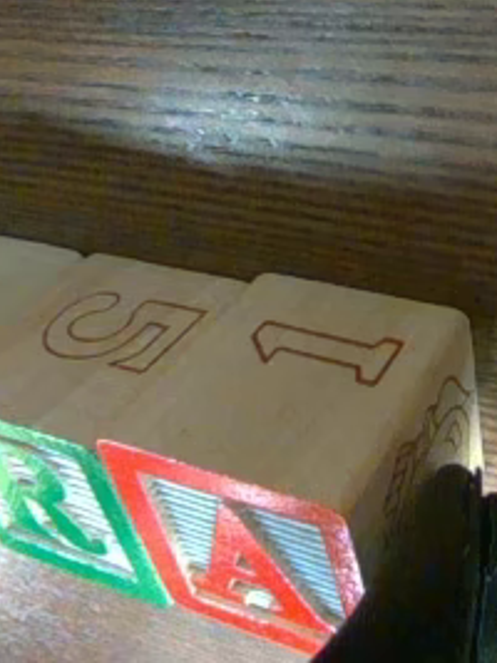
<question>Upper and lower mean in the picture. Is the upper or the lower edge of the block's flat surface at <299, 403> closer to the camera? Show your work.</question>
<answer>Normal (right, down, forward): [-0.23, -0.73, -0.64]
Result: Lower</answer>
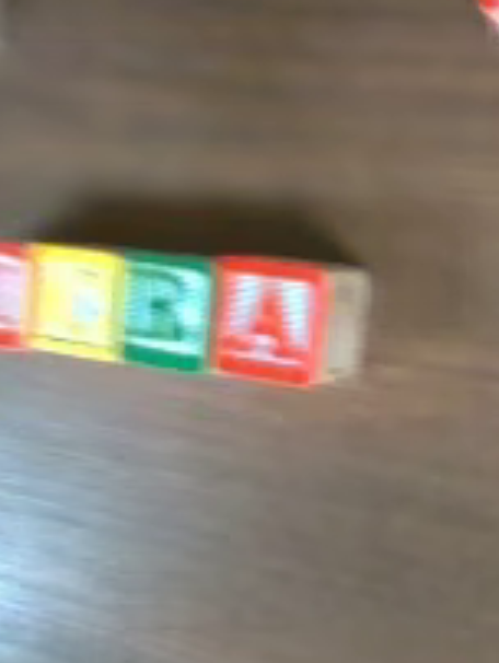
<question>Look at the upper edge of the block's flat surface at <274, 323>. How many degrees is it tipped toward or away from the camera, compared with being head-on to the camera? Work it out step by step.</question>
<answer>Normal (right, down, forward): [-0.44, 0.06, -0.90]
Result: 3 degrees toward</answer>
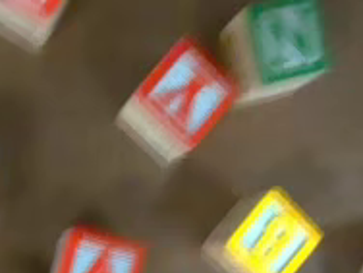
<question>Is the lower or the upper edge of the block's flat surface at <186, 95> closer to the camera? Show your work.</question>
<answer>Normal (right, down, forward): [0.27, -0.18, -0.95]
Result: Lower</answer>
